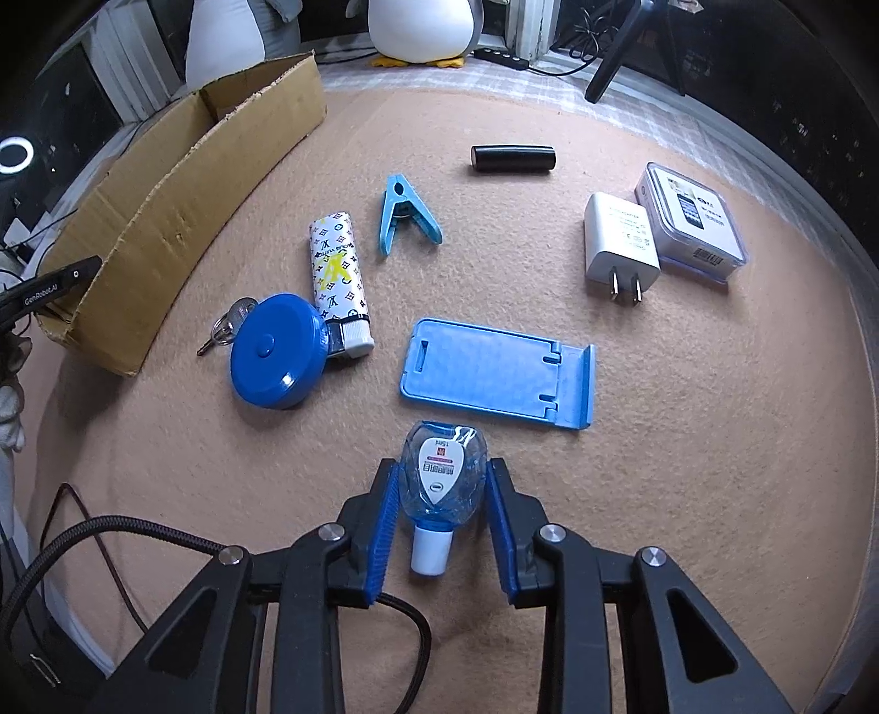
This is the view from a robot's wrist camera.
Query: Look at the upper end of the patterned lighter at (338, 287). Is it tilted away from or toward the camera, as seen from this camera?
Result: Away from the camera.
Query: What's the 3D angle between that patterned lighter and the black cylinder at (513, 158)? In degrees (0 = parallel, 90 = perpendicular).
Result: 79 degrees.
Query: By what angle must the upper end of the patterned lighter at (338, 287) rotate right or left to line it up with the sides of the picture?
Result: Turn it right by 13 degrees.
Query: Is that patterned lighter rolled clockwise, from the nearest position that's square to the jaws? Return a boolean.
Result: False
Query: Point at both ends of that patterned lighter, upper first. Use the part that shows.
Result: (323, 215) and (356, 358)
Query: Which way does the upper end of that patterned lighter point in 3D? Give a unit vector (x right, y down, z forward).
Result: [-0.32, -0.88, 0.34]
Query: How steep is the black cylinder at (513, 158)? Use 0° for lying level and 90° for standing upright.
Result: 1 degree.
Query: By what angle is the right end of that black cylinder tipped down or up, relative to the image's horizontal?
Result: 0 degrees.
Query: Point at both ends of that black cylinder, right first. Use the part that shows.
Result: (556, 159) and (471, 160)
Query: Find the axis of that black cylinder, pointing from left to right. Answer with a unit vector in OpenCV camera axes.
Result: [0.99, -0.14, 0.02]
